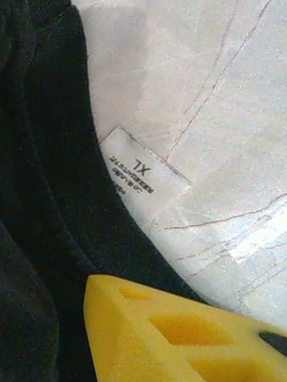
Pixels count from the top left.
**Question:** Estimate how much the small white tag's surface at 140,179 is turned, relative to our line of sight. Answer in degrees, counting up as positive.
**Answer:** -19

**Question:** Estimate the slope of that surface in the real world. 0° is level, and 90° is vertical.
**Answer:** 0 degrees.

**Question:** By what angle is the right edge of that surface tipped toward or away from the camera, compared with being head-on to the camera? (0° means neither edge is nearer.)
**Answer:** 7 degrees away.

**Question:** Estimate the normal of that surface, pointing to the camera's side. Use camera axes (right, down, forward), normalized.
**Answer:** [0.12, 0.35, -0.93]

